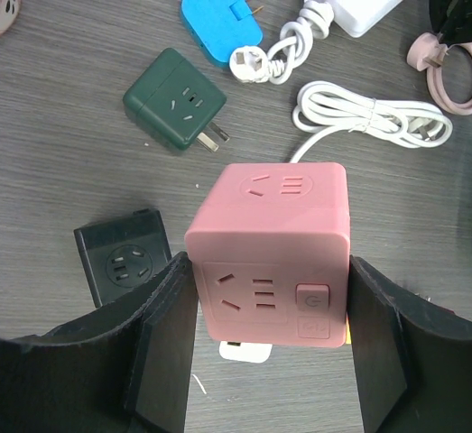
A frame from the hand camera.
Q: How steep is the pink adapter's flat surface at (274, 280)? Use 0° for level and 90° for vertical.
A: 38 degrees
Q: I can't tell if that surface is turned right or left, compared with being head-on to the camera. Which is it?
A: left
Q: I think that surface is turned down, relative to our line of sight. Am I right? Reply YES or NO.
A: YES
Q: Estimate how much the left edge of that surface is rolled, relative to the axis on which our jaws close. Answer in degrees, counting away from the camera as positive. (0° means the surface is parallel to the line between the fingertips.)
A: 8
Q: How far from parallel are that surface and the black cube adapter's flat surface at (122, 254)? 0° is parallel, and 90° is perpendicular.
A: 38 degrees
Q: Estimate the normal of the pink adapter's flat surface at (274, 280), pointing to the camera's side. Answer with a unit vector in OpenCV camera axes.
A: (-0.24, 0.46, -0.85)
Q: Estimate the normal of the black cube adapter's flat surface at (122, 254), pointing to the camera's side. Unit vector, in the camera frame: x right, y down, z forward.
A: (0.25, 0.04, -0.97)
